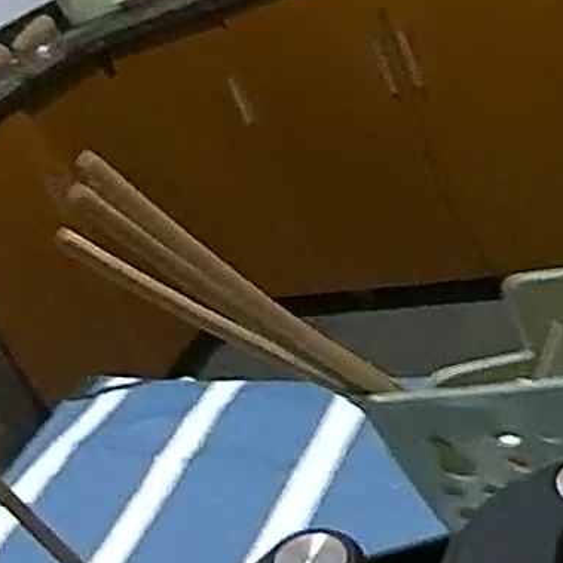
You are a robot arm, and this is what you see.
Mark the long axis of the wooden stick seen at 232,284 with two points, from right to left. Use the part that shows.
395,402 and 80,154
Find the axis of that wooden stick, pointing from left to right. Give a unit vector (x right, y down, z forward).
[0.77, 0.57, 0.29]
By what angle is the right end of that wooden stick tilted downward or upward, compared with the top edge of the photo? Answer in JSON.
{"direction": "down", "degrees": 38}
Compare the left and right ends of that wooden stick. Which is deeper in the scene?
the right end
